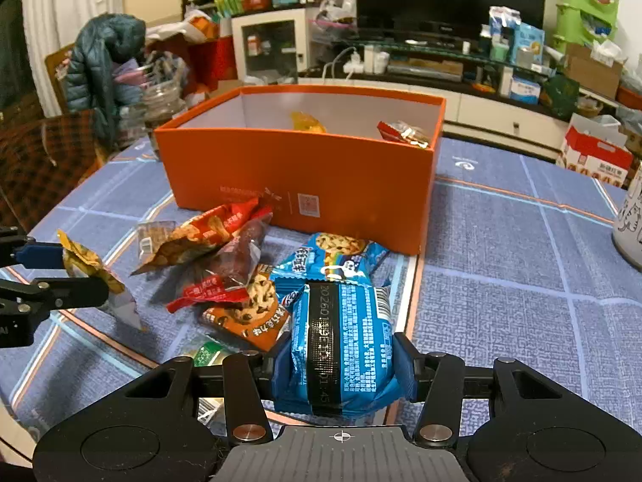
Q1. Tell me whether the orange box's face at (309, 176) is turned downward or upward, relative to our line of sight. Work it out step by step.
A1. Normal (right, down, forward): (-0.37, 0.62, -0.69)
Result: downward

